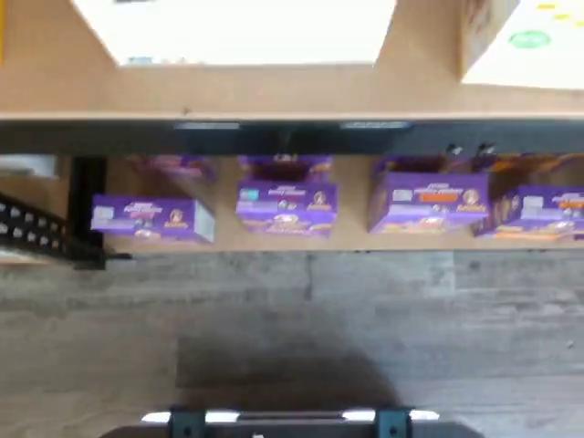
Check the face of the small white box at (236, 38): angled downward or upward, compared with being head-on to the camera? downward
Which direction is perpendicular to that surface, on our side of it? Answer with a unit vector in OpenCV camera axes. [0.01, 0.99, -0.14]
